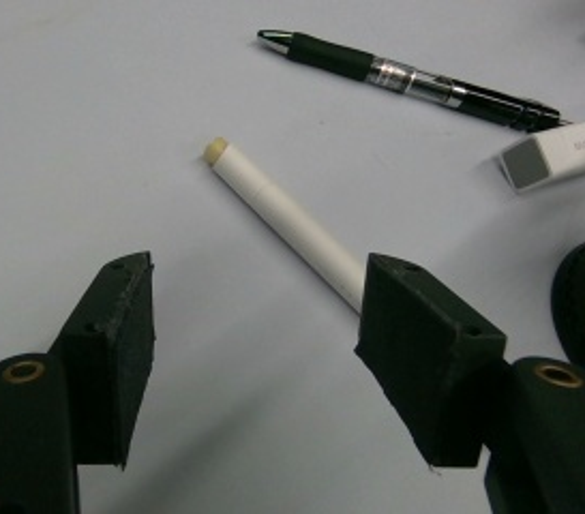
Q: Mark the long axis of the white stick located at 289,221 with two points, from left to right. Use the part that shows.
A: 208,145 and 372,300
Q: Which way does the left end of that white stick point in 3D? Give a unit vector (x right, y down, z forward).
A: (-0.70, -0.69, 0.15)
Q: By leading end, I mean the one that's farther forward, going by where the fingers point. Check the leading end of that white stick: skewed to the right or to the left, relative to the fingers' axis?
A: Left.
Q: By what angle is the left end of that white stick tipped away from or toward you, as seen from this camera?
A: 13 degrees away.
